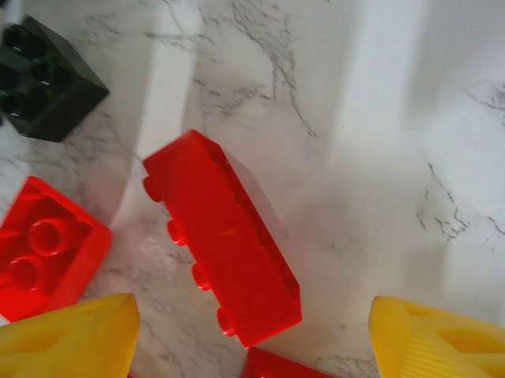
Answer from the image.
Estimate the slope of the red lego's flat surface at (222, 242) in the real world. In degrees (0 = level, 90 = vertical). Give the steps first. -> Normal (right, down, forward): x=-0.14, y=-0.01, z=-0.99
Up: x=-0.13, y=0.00, z=-0.99
Result: 1 degree
